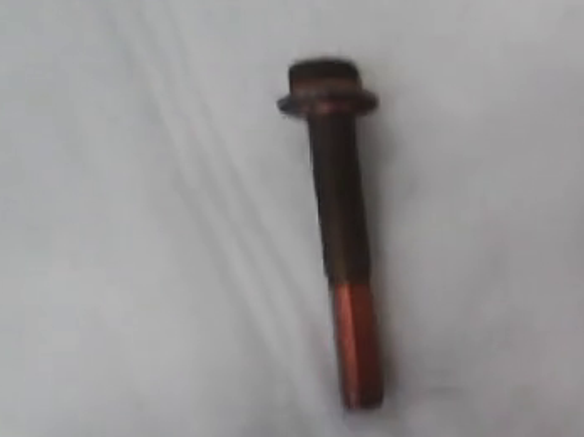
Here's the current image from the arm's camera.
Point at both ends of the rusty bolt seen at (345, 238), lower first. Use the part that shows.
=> (366, 409) and (322, 57)
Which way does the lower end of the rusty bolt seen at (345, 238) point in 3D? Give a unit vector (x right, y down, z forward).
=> (0.10, 0.99, -0.13)
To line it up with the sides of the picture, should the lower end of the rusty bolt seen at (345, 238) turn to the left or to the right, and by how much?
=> turn it 7 deg to the left
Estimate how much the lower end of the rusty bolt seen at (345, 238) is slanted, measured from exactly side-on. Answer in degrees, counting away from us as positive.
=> -6
